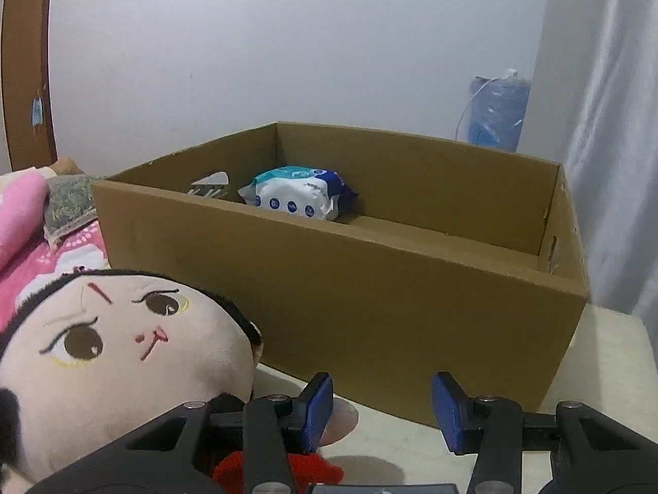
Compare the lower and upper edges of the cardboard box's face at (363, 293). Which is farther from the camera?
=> The lower edge
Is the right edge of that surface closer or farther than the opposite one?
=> Closer
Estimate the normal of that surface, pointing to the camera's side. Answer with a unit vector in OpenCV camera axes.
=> x=-0.45, y=0.39, z=-0.81
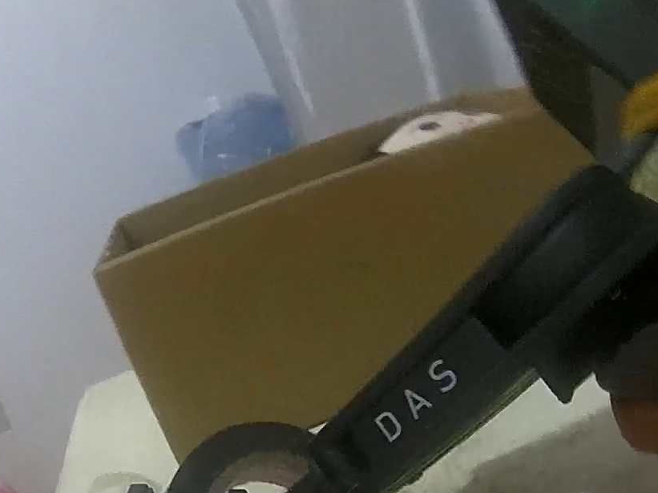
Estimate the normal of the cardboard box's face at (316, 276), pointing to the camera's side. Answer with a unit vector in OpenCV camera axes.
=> x=0.30, y=0.15, z=-0.94
